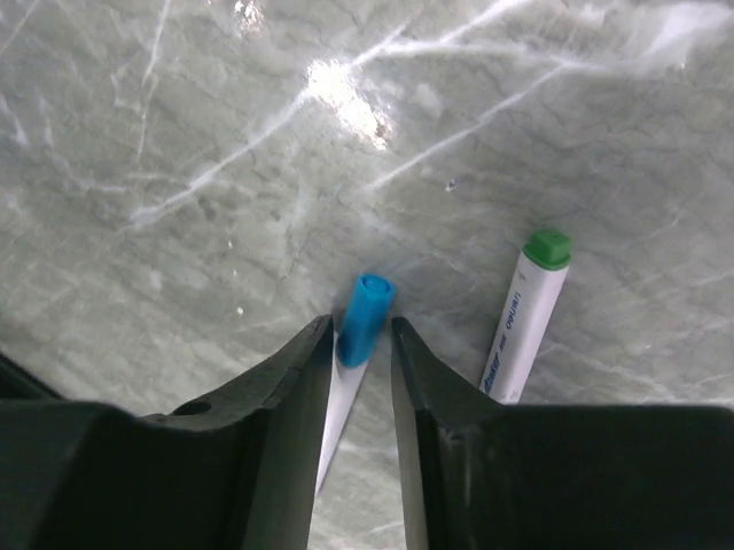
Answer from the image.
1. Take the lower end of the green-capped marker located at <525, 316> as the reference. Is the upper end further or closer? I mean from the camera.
Closer.
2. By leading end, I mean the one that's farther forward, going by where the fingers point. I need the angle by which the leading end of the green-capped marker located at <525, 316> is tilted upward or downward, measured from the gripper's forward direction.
Up by 71°.
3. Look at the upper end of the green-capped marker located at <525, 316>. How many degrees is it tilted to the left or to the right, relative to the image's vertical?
Right by 18°.
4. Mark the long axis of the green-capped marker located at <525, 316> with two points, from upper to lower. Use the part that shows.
<552, 230> and <498, 401>
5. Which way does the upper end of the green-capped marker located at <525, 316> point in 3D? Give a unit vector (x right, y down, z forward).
[0.07, -0.85, -0.52]
